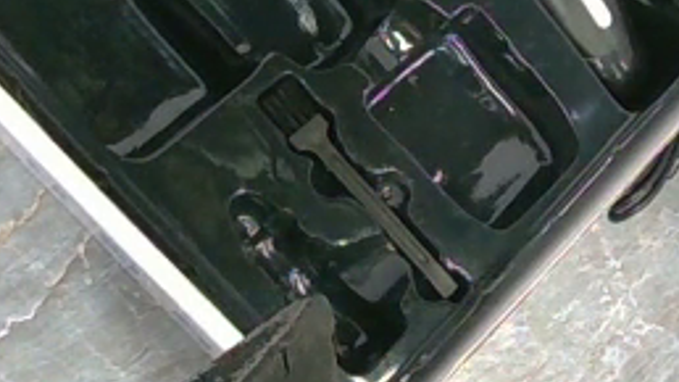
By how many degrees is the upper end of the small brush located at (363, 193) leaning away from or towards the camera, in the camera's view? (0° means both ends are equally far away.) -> Towards by 4°.
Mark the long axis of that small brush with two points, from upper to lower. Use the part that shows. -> (270, 87) and (454, 296)
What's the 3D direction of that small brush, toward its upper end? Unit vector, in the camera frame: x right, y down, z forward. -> x=-0.66, y=-0.75, z=-0.06
